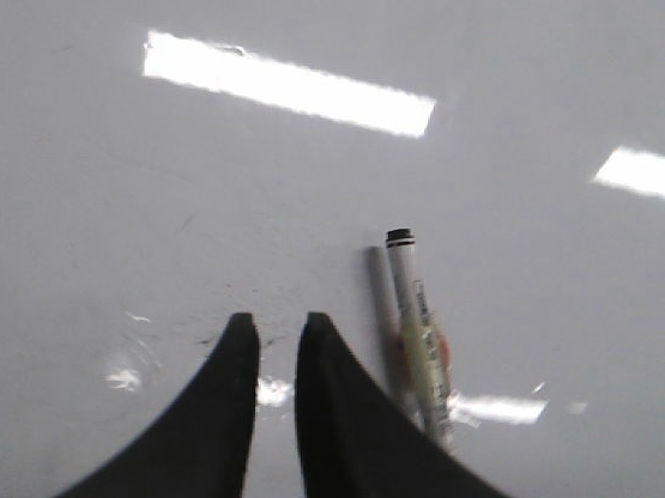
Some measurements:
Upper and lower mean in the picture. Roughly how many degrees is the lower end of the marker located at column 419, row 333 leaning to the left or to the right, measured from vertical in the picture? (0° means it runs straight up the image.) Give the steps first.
Ends: lower column 445, row 448; upper column 396, row 229
Result: right by 12 deg
